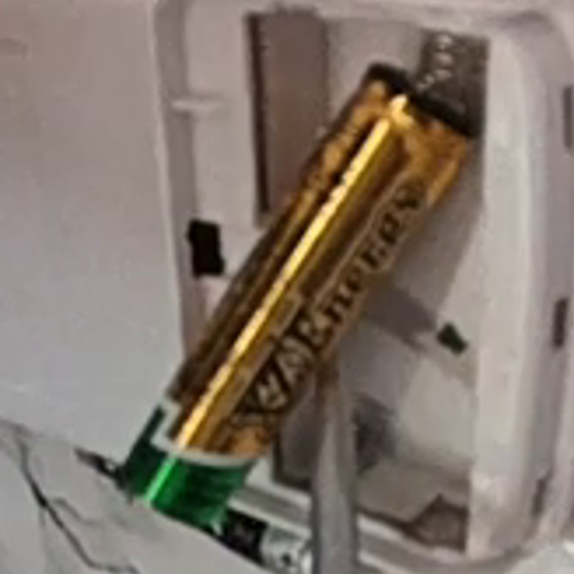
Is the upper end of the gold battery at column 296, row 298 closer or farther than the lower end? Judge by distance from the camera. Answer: closer
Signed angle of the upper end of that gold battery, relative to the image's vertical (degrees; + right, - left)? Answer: 33
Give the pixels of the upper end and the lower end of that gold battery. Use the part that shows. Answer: column 437, row 87 and column 162, row 513
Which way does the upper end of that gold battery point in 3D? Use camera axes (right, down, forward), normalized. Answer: [0.51, -0.82, -0.25]
